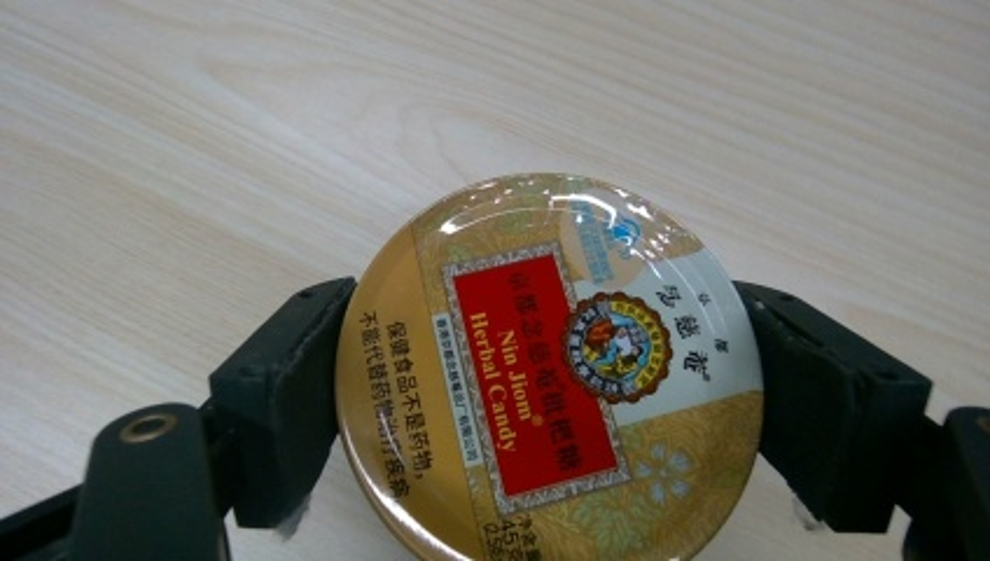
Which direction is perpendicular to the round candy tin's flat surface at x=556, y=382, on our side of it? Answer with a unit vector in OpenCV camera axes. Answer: (0.04, -0.28, -0.96)
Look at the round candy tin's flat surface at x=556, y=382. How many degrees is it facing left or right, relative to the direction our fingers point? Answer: 2° right
